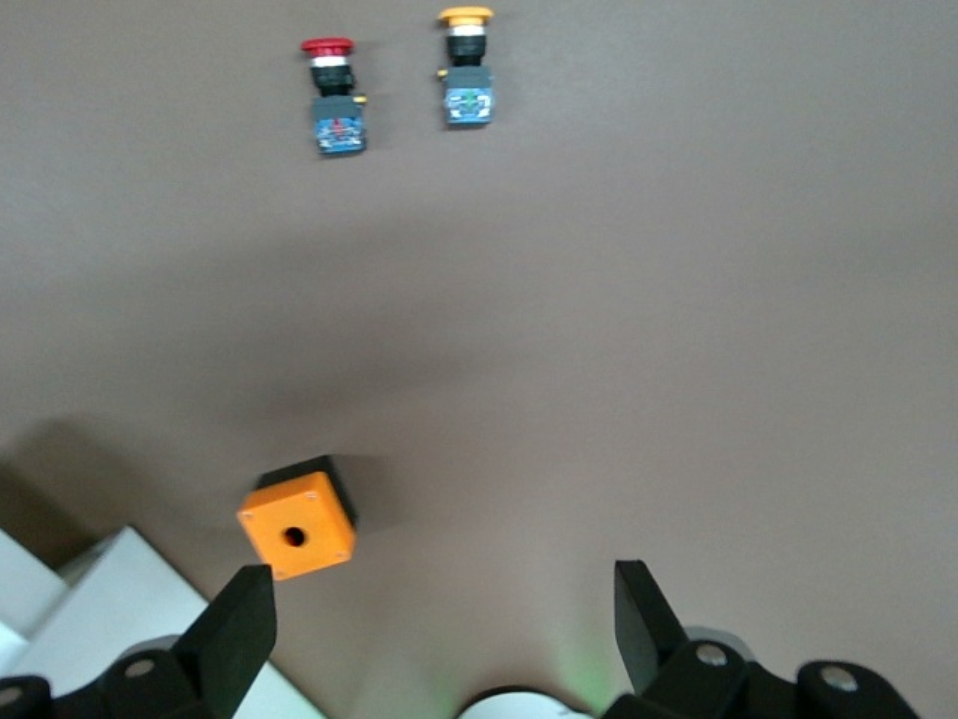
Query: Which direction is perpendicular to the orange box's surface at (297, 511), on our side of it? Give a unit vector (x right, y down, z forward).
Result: x=0.04, y=0.33, z=-0.94
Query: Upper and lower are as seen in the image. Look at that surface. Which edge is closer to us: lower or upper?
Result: upper
